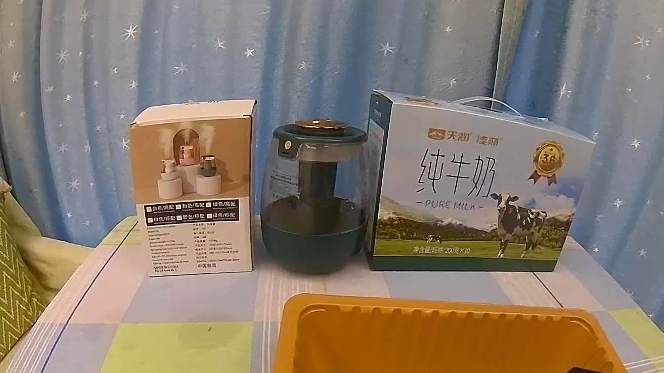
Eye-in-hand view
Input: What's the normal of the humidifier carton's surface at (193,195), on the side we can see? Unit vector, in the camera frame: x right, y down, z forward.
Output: (0.13, 0.32, -0.94)
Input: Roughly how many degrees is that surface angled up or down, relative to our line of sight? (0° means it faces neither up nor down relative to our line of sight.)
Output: down by 20°
